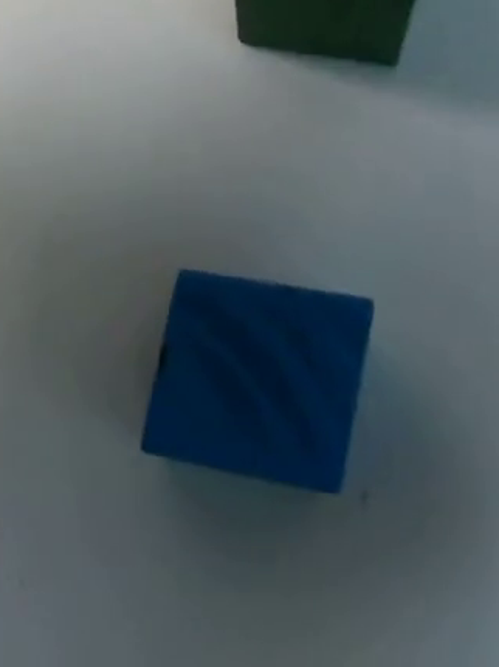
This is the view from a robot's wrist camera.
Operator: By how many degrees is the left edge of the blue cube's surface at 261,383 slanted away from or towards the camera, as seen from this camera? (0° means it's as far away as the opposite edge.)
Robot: 0°.
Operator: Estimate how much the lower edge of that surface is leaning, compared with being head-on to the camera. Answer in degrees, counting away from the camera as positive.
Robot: -8
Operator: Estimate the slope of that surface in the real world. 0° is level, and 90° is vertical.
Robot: 0°.
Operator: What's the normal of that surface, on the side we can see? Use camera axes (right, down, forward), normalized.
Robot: [-0.02, -0.19, -0.98]
